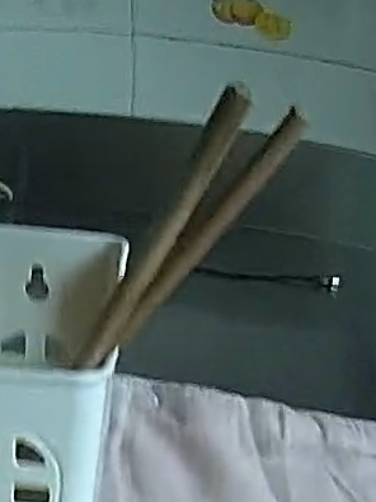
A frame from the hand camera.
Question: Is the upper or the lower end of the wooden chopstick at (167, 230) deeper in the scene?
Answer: Lower

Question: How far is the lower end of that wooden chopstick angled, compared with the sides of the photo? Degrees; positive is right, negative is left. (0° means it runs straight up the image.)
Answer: -31

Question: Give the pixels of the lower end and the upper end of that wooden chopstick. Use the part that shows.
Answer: (82, 370) and (248, 90)

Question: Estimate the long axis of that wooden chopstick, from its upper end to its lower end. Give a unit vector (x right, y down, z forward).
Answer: (-0.45, 0.68, 0.58)

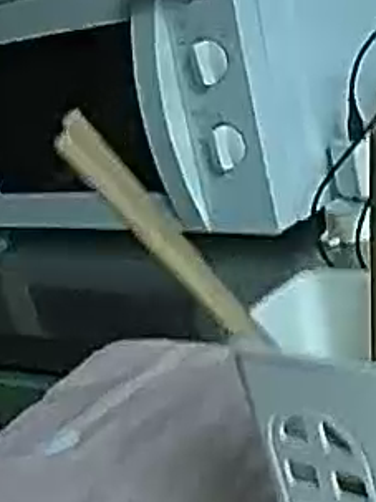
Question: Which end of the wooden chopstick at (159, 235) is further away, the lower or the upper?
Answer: Lower

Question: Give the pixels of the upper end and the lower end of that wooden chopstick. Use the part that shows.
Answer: (59, 120) and (261, 349)

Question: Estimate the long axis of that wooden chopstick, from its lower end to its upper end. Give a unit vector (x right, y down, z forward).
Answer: (-0.64, -0.72, -0.26)

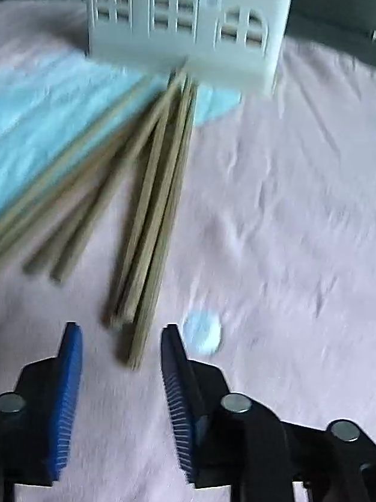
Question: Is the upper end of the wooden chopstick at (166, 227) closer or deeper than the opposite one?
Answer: Deeper

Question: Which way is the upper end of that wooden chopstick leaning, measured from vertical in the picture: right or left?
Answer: Right

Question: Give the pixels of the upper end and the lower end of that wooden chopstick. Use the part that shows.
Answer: (197, 85) and (131, 368)

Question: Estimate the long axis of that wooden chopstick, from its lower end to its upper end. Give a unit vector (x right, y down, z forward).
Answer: (0.14, -0.78, 0.61)

